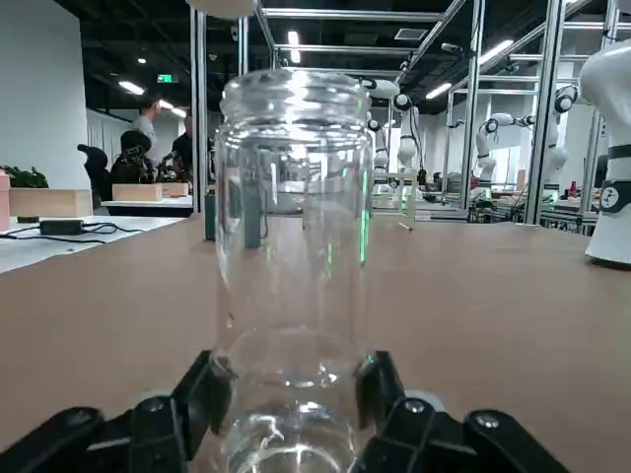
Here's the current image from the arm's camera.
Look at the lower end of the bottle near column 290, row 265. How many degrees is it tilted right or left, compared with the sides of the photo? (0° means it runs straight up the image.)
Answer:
2 deg left
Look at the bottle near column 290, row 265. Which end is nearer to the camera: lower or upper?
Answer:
upper
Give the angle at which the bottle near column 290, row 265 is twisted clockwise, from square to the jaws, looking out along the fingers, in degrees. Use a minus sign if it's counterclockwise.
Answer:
3
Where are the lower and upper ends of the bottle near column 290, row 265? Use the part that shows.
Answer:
column 283, row 472 and column 296, row 70
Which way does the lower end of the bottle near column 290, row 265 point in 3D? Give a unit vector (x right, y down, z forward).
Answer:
[-0.04, 0.99, 0.14]
